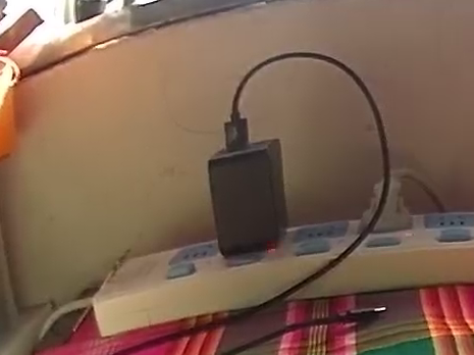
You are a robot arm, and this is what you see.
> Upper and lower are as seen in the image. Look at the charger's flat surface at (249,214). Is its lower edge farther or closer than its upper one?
farther
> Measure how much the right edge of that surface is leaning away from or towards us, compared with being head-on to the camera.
6 degrees towards
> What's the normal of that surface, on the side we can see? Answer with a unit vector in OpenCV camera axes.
(-0.13, 0.23, -0.96)
